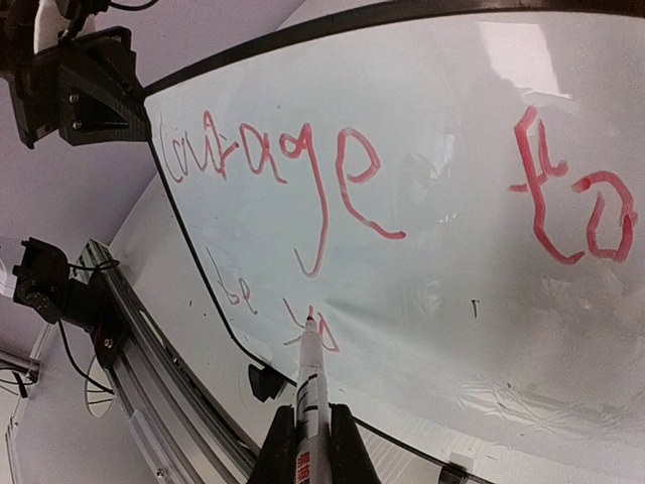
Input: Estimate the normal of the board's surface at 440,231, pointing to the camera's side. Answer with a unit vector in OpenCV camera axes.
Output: (-0.61, 0.52, -0.60)
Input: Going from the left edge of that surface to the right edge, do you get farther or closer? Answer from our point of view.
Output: closer
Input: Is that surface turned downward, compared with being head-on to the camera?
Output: yes
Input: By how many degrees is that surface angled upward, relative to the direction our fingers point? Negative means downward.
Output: -15
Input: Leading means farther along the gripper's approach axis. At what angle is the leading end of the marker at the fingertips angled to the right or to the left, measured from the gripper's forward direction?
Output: 0 degrees
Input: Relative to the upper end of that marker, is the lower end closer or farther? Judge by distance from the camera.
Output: closer
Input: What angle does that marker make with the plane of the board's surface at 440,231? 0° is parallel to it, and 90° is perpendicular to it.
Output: 46 degrees
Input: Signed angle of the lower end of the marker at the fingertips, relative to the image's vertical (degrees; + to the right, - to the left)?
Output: 0
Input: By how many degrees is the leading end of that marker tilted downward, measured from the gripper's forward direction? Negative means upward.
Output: 8
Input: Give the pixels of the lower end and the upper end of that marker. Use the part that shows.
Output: 313,483 and 312,317
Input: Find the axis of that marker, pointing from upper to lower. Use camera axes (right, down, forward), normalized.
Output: (0.03, 0.31, -0.95)
